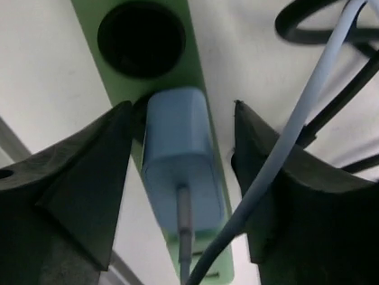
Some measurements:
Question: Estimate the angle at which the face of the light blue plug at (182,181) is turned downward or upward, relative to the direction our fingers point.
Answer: 24° up

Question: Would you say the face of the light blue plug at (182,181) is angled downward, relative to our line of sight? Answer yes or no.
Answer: Yes

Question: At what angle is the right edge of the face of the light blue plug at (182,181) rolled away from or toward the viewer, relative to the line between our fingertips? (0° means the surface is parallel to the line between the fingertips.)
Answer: 8° away

